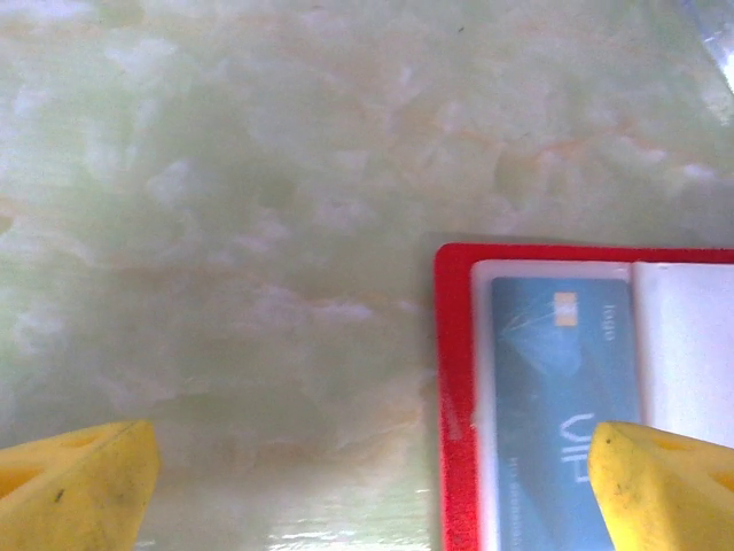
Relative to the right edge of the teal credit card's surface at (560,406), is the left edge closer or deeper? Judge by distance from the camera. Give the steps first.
Normal (right, down, forward): (0.14, -0.11, -0.98)
Result: closer
